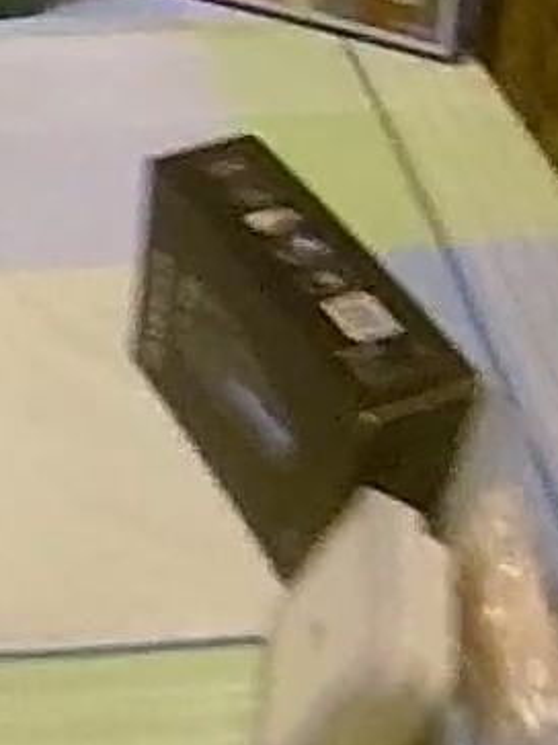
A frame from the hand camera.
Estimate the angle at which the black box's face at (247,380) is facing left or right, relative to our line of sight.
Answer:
61 degrees left
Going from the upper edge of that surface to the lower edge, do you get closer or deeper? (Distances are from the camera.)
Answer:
Deeper
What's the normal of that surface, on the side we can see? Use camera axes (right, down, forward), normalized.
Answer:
(-0.84, 0.19, -0.50)
